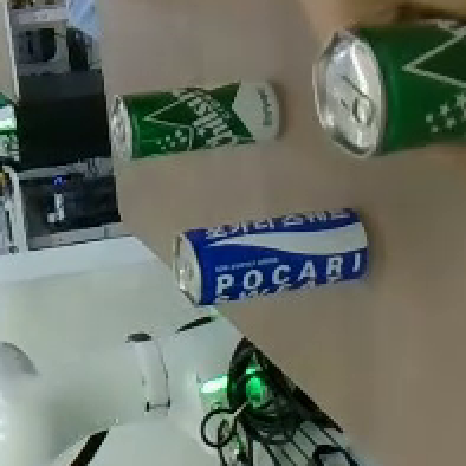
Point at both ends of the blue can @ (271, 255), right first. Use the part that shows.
(367, 241) and (176, 271)
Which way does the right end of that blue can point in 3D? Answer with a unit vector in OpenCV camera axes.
x=0.92, y=-0.15, z=0.37
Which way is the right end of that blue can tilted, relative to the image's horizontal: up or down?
Up.
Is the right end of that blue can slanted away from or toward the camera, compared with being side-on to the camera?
Away from the camera.
